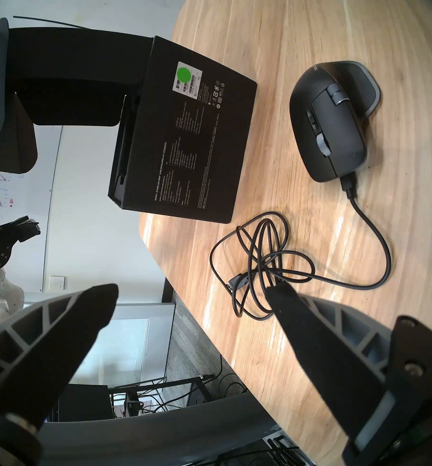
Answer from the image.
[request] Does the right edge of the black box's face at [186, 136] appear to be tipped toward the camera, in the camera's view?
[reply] No
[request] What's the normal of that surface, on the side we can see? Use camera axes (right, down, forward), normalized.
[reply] [0.51, 0.20, -0.83]
